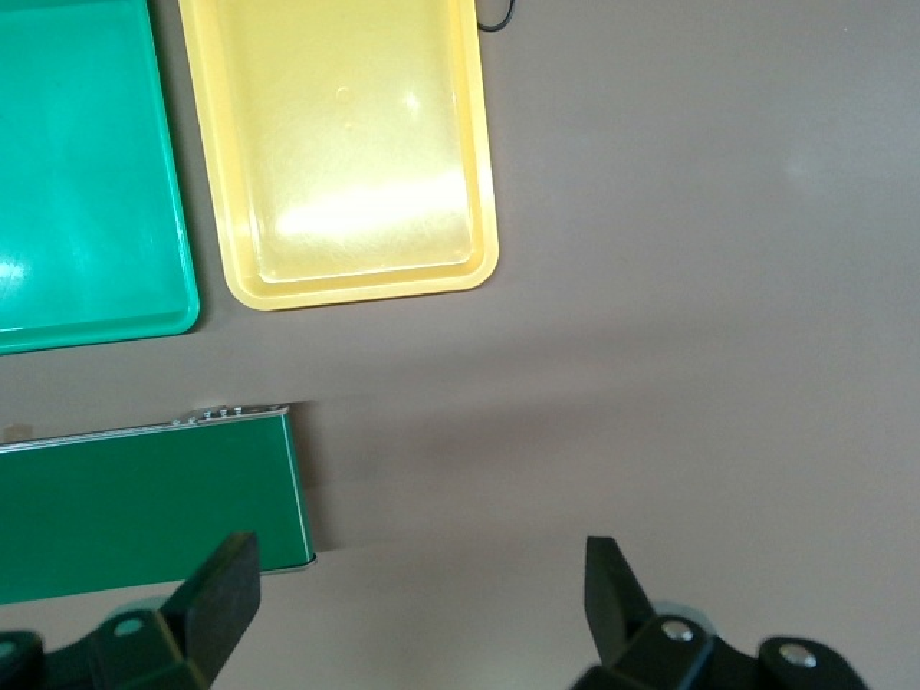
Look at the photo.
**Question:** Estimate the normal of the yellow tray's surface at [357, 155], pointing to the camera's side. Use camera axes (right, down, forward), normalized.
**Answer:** (0.01, 0.15, -0.99)

